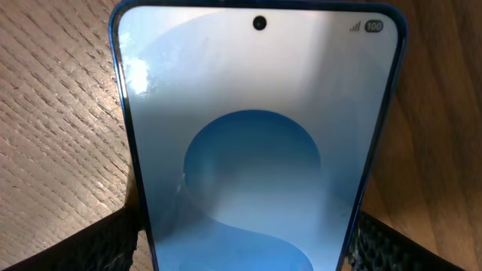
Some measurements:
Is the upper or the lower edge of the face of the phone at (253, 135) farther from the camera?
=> lower
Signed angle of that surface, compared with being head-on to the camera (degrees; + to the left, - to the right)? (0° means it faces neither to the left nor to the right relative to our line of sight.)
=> -3
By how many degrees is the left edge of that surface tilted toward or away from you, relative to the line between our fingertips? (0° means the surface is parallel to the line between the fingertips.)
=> toward by 1°
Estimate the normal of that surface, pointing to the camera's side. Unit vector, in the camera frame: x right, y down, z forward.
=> (0.00, 0.38, -0.93)
